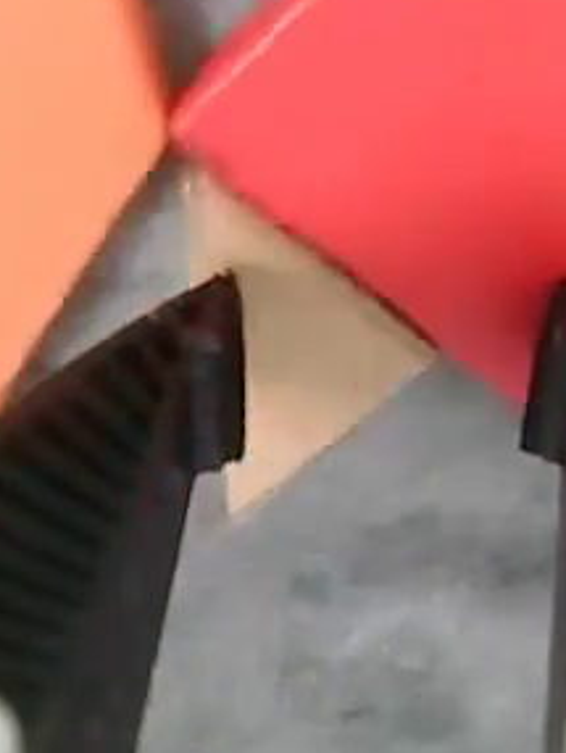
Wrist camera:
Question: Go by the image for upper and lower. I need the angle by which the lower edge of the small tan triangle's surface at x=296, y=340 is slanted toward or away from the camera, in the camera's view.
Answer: Away from the camera by 35 degrees.

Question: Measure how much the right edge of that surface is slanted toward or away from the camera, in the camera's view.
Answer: Toward the camera by 7 degrees.

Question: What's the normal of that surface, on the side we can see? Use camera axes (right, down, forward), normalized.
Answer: (-0.11, 0.59, -0.80)

